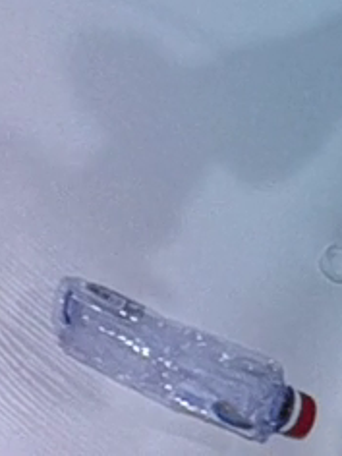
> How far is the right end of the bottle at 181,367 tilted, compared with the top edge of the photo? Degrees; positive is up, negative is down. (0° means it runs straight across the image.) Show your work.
Ends: right 313,420; left 54,302
Result: -25
